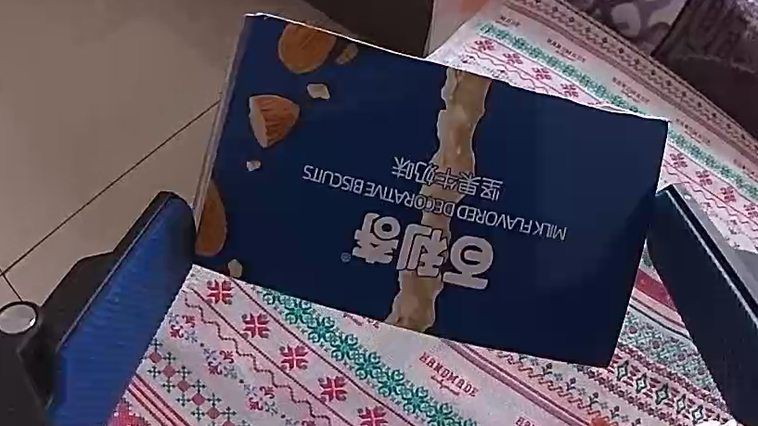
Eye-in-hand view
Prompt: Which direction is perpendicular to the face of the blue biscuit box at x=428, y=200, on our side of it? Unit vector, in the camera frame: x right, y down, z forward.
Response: [-0.01, 0.09, -1.00]

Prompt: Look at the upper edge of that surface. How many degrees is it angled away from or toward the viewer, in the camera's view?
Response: 4° toward the viewer

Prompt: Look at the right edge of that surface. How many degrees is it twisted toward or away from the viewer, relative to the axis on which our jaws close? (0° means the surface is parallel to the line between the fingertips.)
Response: 3° away from the viewer

